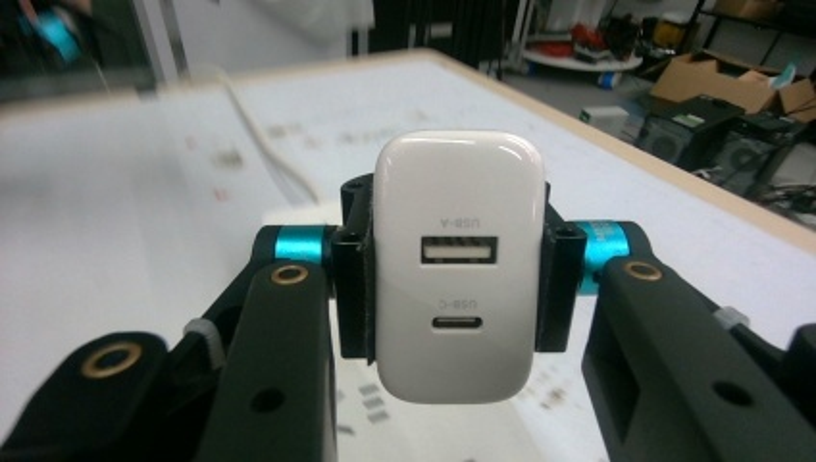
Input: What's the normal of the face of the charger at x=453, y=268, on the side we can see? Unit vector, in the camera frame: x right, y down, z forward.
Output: [-0.02, 0.13, -0.99]
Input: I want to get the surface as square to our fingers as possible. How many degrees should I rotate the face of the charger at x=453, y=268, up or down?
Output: Turn it 10 deg down.
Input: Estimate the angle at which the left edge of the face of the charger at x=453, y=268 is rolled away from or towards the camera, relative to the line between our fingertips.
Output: 2 deg away.
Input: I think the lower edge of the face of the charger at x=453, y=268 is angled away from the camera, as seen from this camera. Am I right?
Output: Yes.
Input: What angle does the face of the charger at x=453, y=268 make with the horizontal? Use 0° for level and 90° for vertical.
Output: 59 deg.
